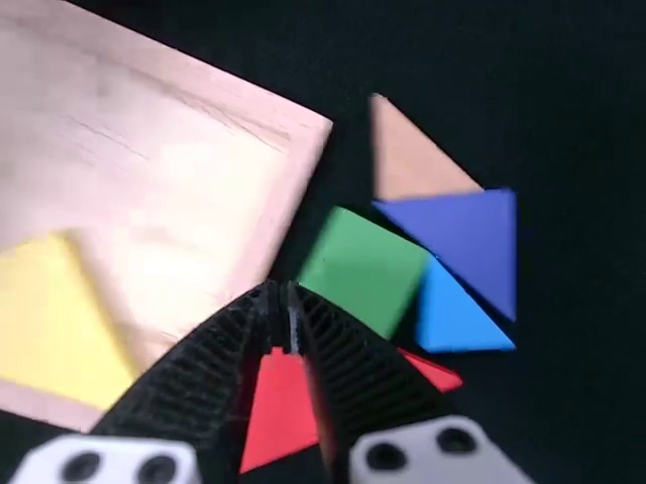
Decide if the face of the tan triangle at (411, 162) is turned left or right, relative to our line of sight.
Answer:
right
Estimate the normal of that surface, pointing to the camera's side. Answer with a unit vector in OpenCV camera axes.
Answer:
[0.17, 0.08, -0.98]
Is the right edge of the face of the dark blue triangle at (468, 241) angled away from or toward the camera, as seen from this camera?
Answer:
away
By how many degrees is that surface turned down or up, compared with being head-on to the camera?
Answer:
7 degrees down
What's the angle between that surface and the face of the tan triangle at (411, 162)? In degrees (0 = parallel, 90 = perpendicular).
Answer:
2 degrees
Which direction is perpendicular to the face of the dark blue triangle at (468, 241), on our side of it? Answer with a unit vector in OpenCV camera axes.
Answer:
[0.16, 0.12, -0.98]
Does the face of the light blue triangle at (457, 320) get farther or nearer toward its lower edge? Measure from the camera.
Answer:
farther
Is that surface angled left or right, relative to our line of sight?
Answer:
right
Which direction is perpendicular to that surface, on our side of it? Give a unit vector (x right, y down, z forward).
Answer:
[0.12, 0.11, -0.99]
